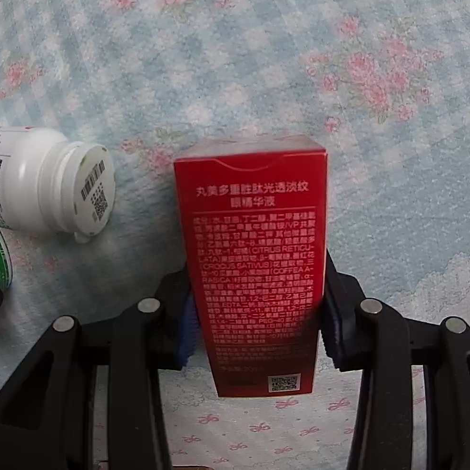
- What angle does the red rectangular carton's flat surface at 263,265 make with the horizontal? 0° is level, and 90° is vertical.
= 4 degrees.
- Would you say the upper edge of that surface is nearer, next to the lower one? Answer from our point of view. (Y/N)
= Y
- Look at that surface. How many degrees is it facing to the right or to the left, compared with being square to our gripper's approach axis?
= 1 degree left.
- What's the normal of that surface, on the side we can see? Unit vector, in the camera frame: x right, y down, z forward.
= [-0.08, 0.42, -0.90]
